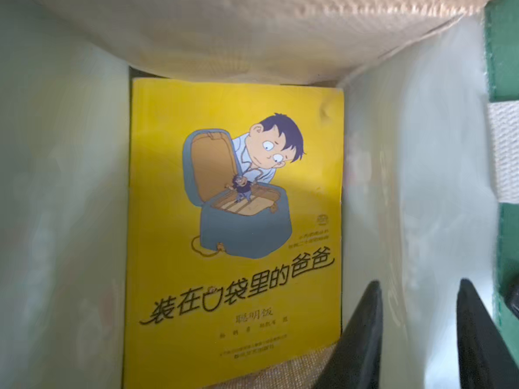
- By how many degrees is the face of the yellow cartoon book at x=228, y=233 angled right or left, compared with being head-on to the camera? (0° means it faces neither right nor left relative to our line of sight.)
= left by 4°
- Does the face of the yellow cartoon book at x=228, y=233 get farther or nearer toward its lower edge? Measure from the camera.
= farther
